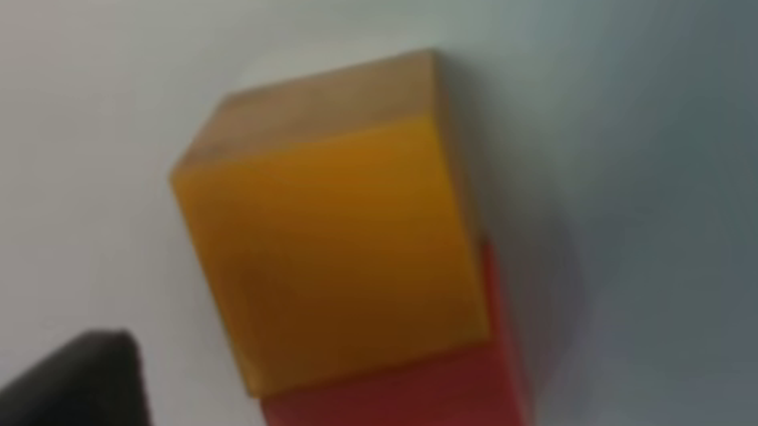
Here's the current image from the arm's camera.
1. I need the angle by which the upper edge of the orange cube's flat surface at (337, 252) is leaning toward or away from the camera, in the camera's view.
toward by 24 degrees
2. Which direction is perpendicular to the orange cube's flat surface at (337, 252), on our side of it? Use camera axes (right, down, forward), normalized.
[-0.01, 0.37, -0.93]
